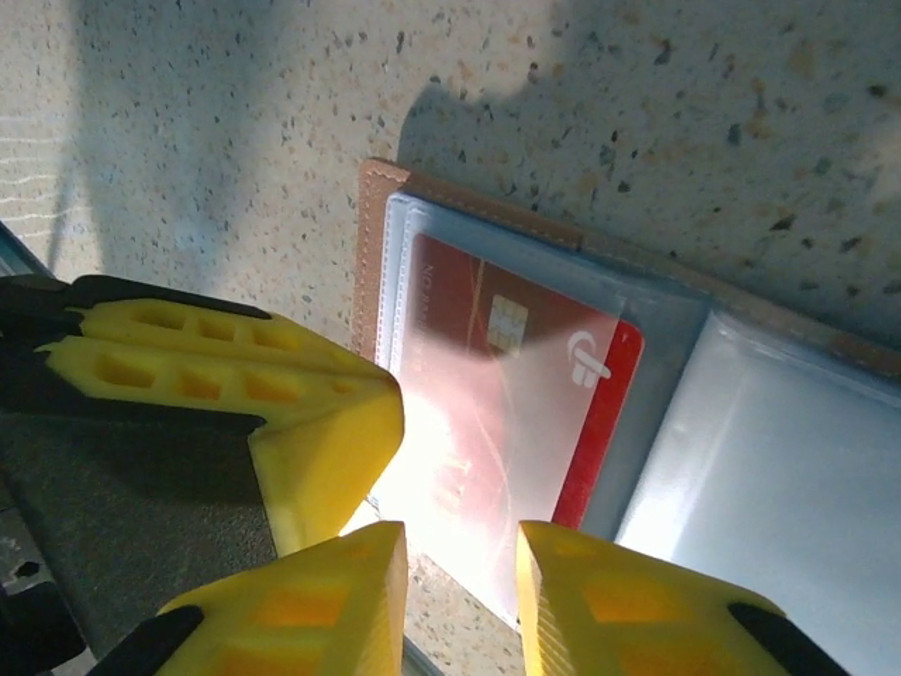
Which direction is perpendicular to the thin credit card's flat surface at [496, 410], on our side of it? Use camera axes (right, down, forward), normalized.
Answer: [-0.68, 0.27, -0.68]
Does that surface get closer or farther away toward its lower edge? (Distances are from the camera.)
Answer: farther away
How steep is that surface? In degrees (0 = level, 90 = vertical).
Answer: 2°
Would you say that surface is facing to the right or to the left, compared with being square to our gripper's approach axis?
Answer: to the left
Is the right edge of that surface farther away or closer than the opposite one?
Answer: closer
